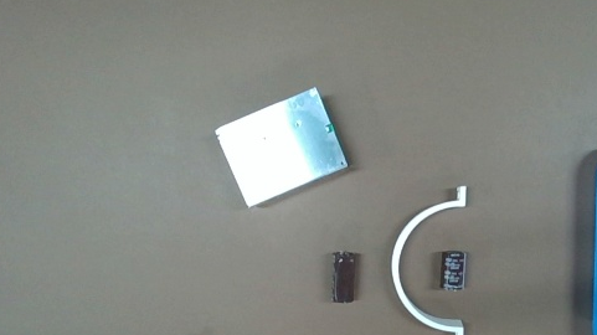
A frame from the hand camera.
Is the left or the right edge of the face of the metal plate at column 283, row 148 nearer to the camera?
the right edge
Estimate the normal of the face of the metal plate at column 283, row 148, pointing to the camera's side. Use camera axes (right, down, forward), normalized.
(-0.14, -0.04, -0.99)
